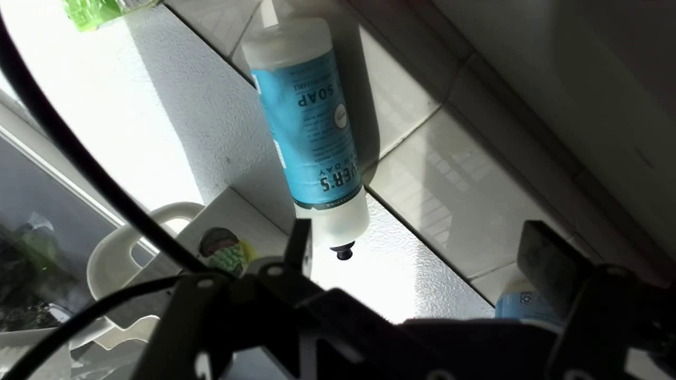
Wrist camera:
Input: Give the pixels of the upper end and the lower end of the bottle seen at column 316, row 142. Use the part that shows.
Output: column 282, row 14 and column 346, row 259
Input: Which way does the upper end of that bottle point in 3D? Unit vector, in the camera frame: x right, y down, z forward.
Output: (-0.21, -0.84, -0.50)
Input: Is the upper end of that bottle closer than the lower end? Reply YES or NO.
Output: YES
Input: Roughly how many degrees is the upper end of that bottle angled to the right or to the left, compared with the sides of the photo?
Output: To the left by 15°.
